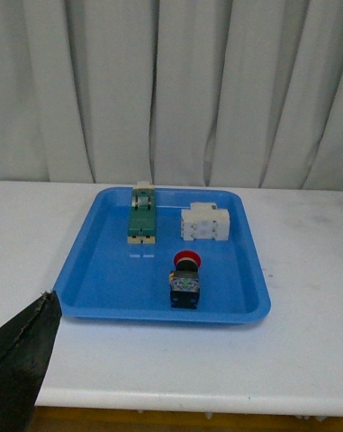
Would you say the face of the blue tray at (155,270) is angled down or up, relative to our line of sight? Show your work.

Normal (right, down, forward): [0.02, -0.86, -0.50]
Result: up

